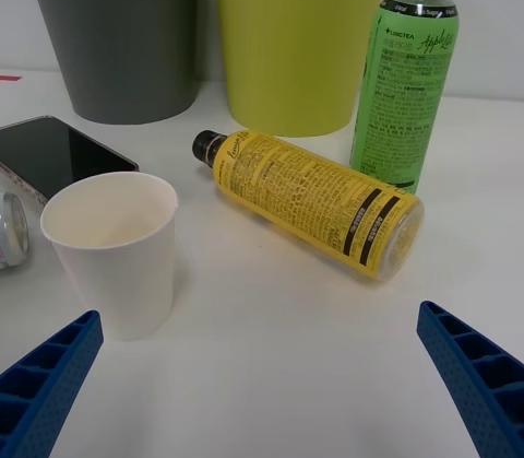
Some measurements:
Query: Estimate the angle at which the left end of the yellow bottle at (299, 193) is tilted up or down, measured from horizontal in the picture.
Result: Up by 27°.
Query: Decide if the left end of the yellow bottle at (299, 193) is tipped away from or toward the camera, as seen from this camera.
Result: Away.
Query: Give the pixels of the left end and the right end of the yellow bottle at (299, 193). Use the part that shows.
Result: (194, 140) and (408, 249)
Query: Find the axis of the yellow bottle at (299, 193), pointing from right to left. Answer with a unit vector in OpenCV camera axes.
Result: (-0.73, -0.44, 0.52)
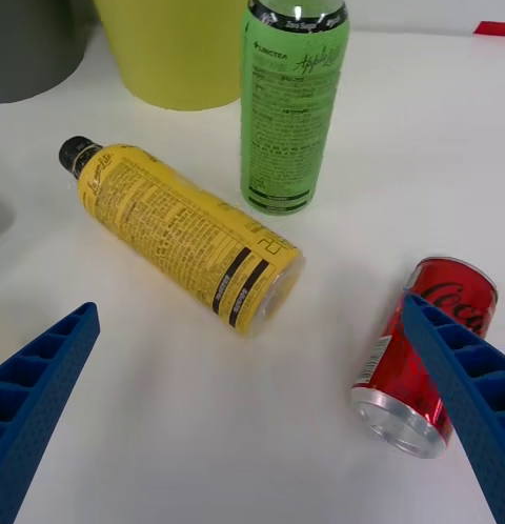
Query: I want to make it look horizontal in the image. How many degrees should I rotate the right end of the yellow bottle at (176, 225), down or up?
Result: Turn it up by 37°.
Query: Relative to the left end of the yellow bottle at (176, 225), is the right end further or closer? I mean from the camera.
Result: Closer.
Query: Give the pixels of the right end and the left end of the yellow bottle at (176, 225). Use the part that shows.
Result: (281, 303) and (65, 142)
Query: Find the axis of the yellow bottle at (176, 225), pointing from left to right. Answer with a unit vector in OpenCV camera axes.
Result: (0.78, 0.56, -0.29)
